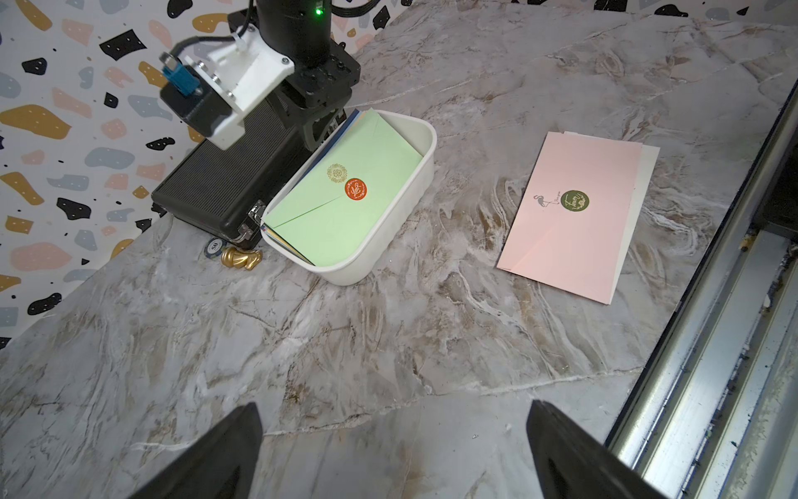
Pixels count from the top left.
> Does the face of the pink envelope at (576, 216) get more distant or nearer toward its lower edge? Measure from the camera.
nearer
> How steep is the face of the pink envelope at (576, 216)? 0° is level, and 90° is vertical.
1°
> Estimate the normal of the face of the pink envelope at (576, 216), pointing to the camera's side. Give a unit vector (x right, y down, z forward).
x=-0.19, y=-0.52, z=-0.83
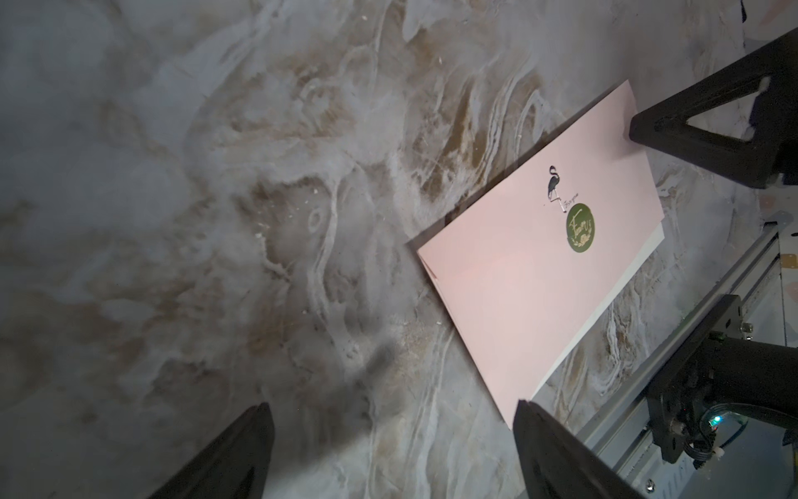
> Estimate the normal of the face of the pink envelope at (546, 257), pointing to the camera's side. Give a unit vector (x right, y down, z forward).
x=0.47, y=-0.02, z=-0.88
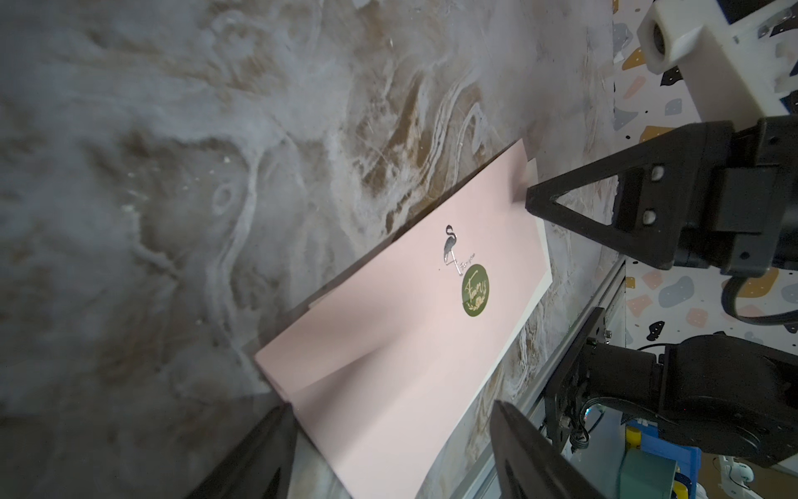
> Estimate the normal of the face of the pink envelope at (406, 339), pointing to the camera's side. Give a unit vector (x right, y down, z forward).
x=0.68, y=0.01, z=-0.73
